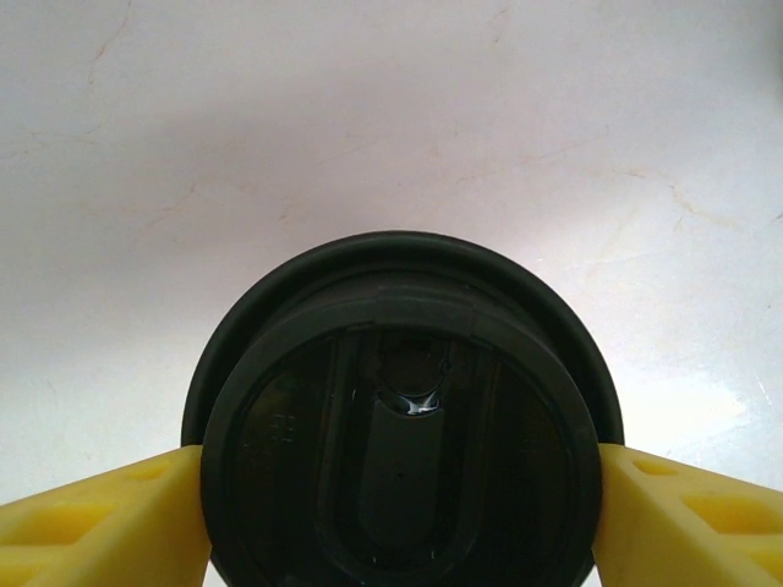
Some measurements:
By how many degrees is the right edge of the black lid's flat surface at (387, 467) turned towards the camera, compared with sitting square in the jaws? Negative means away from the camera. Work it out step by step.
Normal (right, down, forward): x=0.01, y=0.12, z=-0.99
Line between the fingertips: x=1.00, y=-0.02, z=-0.02
Result: -1
